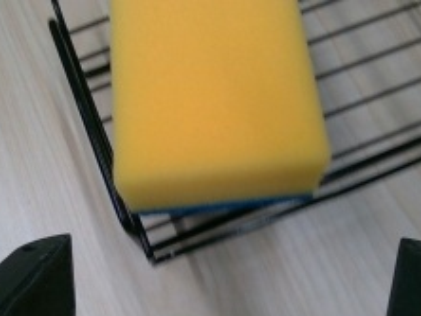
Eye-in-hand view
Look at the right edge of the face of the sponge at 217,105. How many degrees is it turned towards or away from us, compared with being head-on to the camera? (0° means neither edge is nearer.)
1 degree away.

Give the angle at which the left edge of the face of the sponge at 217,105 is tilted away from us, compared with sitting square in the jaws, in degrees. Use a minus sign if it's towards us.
3

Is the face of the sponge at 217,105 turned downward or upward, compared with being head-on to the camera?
Up.

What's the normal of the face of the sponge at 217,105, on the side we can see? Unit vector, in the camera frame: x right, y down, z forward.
x=0.01, y=-0.43, z=-0.90

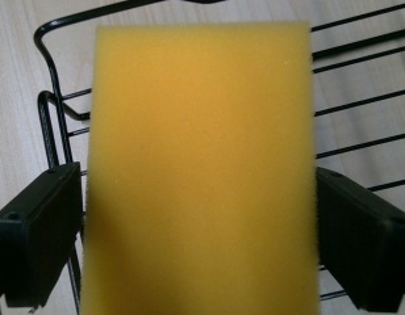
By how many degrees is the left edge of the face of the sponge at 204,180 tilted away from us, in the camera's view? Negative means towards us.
-6

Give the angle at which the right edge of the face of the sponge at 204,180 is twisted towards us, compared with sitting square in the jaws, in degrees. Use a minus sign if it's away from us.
3

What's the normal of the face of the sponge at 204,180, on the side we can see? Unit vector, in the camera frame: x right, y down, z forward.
x=0.09, y=-0.14, z=-0.99

